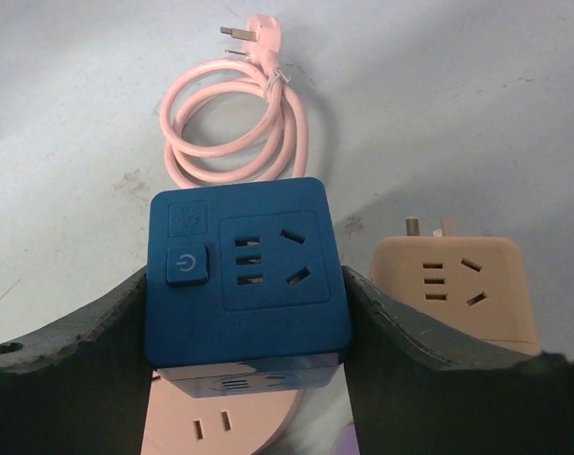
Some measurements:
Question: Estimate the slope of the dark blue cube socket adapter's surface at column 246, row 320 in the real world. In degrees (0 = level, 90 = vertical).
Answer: 5 deg.

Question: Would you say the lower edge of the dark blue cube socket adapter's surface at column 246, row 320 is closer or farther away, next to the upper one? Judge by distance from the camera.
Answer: Closer.

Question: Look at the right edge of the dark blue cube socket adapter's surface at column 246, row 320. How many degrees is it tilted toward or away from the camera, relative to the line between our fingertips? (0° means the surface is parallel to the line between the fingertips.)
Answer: 4 deg toward.

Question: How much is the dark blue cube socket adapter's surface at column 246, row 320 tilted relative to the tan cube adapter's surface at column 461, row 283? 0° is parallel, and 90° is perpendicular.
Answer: 4 deg.

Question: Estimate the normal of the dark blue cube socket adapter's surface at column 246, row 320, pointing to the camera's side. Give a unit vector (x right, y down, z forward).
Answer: [0.00, -0.46, -0.89]

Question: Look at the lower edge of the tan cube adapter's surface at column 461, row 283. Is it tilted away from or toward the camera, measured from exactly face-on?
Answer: Toward.

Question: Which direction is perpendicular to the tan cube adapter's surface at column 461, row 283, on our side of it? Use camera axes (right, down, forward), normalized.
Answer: [-0.07, -0.45, -0.89]

